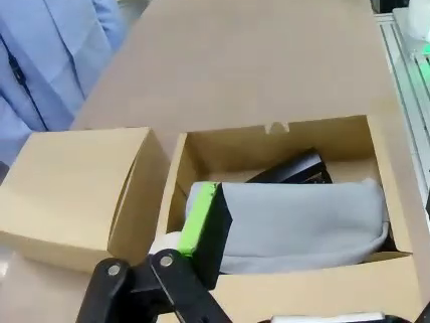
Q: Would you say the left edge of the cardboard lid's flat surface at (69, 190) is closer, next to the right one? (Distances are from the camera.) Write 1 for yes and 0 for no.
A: 0
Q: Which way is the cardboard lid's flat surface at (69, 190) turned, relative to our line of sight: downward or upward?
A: Upward
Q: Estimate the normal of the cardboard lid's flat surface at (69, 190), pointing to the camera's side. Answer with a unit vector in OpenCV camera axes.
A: (-0.19, -0.63, -0.75)
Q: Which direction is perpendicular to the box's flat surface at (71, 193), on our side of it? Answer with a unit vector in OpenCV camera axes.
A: (-0.19, -0.63, -0.75)
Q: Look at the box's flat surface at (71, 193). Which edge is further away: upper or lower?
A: The upper edge
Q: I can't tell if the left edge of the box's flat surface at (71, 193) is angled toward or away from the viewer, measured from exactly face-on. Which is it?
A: Away from the viewer
